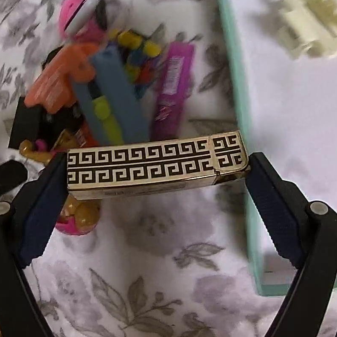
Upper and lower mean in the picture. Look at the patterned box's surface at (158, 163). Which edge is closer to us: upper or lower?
lower
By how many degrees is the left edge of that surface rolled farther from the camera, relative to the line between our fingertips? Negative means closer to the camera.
1
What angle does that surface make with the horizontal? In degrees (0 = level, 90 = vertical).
32 degrees
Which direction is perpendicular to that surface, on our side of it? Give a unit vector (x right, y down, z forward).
[0.02, -0.35, -0.94]
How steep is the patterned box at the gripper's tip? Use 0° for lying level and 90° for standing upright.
26 degrees
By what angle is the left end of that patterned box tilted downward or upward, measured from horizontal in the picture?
down by 10 degrees
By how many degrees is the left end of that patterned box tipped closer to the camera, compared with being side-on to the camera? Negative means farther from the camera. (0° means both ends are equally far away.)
2
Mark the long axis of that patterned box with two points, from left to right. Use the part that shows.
(66, 180) and (247, 149)
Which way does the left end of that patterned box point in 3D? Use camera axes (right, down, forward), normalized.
[-0.98, 0.18, -0.08]
